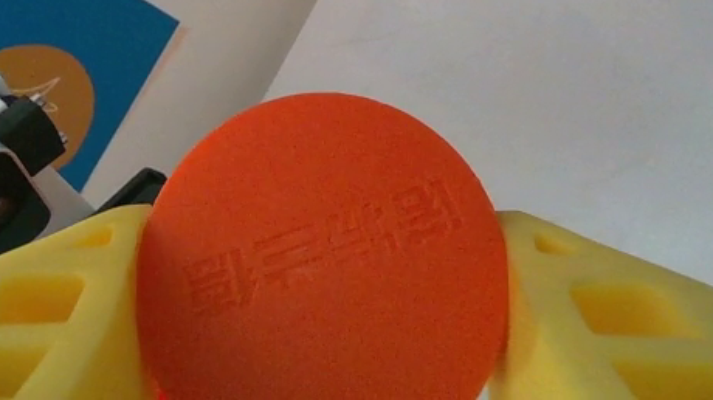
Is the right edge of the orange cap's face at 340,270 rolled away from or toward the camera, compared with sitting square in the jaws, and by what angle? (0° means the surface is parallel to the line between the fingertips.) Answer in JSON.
{"direction": "none", "degrees": 0}
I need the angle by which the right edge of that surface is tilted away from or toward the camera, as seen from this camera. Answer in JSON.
{"direction": "away", "degrees": 2}
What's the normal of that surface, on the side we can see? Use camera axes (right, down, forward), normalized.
x=0.06, y=-0.20, z=-0.98
